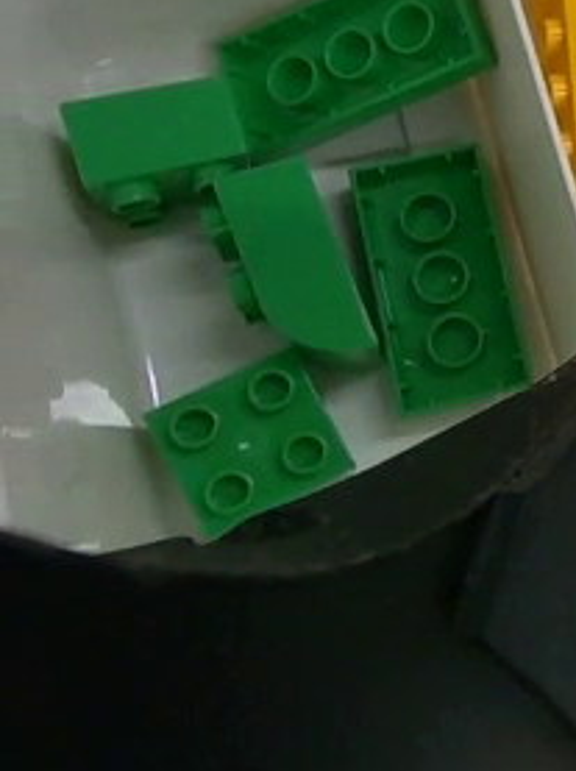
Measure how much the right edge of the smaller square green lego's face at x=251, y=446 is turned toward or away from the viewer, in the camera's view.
5° toward

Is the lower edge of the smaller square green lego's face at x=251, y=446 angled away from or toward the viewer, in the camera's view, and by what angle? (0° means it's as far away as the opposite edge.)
4° toward

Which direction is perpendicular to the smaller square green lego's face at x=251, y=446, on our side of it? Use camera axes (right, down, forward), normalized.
(-0.06, -0.12, -0.99)

